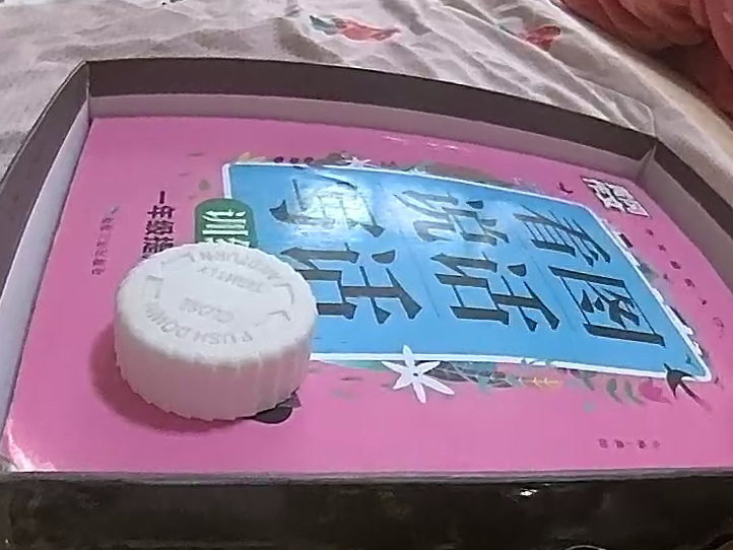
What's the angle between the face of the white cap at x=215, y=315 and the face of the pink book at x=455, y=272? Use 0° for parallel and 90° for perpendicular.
2 deg
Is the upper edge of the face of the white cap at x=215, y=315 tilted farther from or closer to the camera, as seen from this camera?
Farther
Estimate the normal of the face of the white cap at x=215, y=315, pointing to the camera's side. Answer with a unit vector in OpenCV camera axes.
(0.23, -0.78, -0.58)
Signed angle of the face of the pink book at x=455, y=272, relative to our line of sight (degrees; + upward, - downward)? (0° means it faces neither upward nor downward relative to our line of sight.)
57
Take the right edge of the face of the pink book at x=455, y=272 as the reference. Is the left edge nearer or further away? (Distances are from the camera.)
Nearer
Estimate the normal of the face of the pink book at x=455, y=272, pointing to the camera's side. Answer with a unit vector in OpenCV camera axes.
(0.21, -0.80, -0.56)
